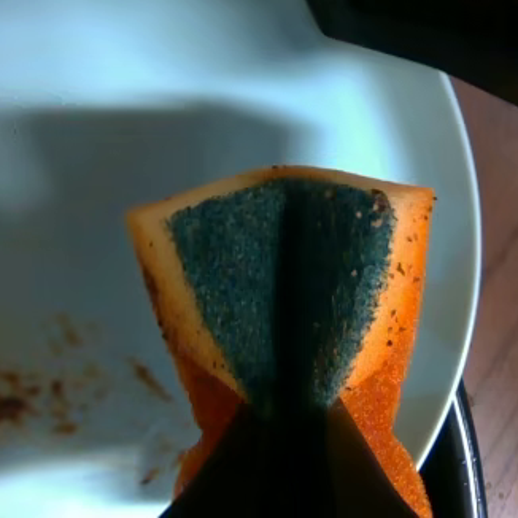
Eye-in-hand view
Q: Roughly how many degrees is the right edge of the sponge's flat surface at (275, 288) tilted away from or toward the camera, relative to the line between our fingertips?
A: 2 degrees toward.
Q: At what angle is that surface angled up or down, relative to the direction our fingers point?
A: 35 degrees up.
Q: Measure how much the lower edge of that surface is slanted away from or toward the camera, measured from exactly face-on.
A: 3 degrees toward.
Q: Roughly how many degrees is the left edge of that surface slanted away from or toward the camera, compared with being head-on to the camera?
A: 3 degrees away.
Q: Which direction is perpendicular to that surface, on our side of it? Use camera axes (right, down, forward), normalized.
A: (-0.09, -0.11, -0.99)
